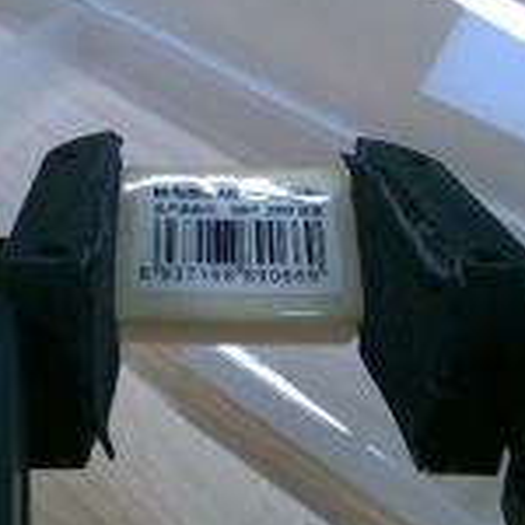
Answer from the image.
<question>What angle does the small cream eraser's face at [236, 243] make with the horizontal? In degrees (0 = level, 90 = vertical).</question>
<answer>11°</answer>
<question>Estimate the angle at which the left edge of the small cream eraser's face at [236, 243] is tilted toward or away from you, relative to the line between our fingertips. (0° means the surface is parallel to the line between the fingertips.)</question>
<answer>1° toward</answer>
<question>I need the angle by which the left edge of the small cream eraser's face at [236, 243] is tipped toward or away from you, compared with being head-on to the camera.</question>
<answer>6° toward</answer>
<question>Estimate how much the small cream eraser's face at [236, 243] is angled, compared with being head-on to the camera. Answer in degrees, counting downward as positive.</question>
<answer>-24</answer>
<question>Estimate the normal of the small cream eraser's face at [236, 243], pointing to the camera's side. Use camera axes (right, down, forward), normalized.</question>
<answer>[0.13, -0.38, -0.92]</answer>
